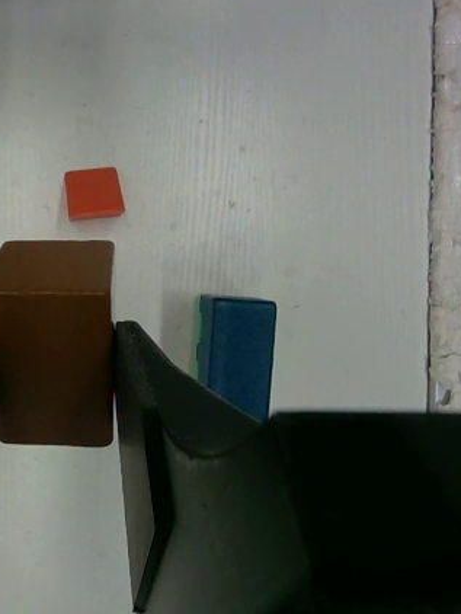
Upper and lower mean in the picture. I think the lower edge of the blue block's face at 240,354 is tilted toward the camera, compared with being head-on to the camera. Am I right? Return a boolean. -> False
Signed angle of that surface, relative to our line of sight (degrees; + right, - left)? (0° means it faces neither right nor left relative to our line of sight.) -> 11
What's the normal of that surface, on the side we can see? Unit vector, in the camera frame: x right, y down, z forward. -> x=0.18, y=0.07, z=-0.98
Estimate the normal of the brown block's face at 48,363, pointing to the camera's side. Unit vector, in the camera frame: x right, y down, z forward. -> x=0.15, y=0.48, z=-0.86
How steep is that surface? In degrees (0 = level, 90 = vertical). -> 26 degrees.
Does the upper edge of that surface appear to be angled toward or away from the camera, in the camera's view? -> Toward the camera.
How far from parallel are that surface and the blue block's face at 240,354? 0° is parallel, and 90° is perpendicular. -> 25 degrees.
